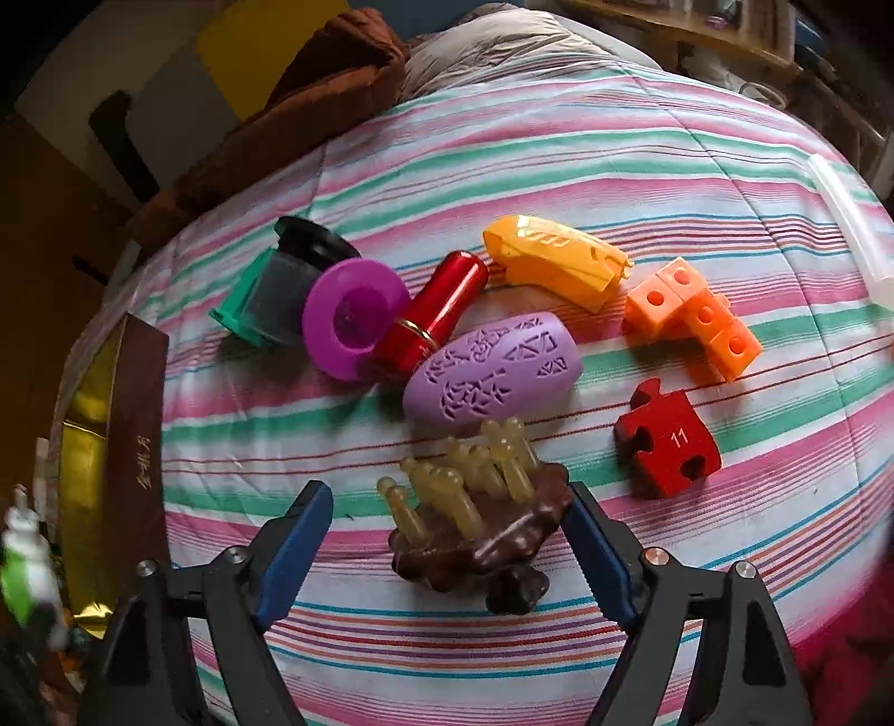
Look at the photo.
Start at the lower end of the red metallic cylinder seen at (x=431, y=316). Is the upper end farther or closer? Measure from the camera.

Farther

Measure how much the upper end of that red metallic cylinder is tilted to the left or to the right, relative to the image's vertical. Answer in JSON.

{"direction": "right", "degrees": 38}

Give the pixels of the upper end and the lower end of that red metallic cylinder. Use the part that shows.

(x=478, y=257) and (x=385, y=376)

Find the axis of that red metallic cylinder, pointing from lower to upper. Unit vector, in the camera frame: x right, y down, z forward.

(0.56, -0.78, 0.27)

